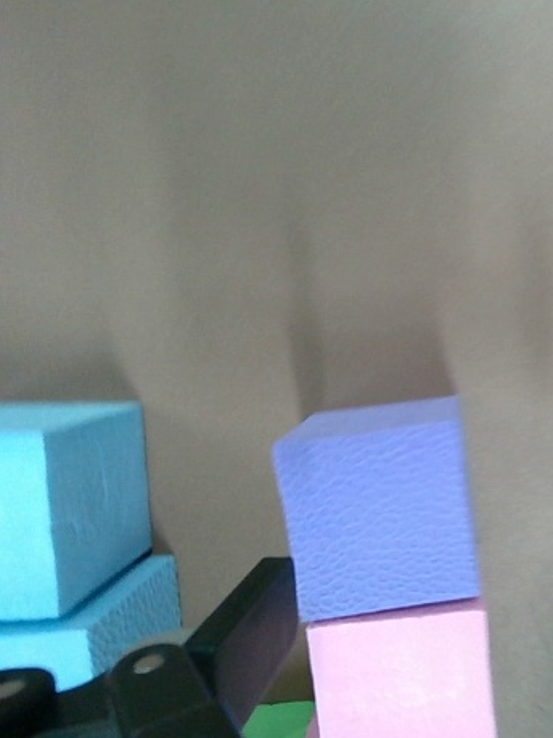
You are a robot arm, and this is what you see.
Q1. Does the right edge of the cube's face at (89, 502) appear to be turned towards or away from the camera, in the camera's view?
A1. away from the camera

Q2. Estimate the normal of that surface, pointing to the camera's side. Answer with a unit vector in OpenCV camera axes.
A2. (0.95, -0.02, -0.31)

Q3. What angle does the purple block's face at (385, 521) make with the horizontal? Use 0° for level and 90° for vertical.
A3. 3 degrees

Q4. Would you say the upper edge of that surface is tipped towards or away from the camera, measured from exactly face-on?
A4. towards the camera

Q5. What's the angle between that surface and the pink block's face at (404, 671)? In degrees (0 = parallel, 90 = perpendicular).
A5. 2 degrees

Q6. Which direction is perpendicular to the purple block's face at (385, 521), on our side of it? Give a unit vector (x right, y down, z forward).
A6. (-0.25, 0.08, -0.97)

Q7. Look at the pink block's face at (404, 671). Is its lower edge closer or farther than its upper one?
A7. farther

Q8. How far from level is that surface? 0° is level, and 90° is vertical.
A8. 1 degree

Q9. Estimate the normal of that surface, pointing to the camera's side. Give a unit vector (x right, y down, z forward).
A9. (-0.28, 0.10, -0.96)

